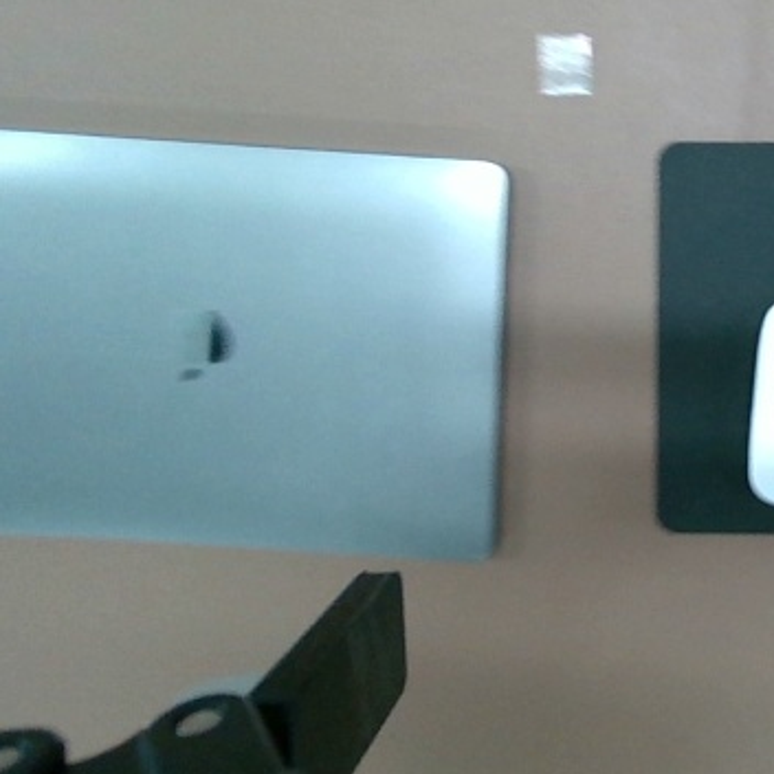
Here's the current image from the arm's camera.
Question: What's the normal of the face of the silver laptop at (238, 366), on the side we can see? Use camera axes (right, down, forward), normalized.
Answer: x=-0.35, y=0.23, z=-0.91

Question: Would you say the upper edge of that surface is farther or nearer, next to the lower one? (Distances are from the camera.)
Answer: nearer

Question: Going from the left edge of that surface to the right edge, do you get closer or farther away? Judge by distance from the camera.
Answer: closer

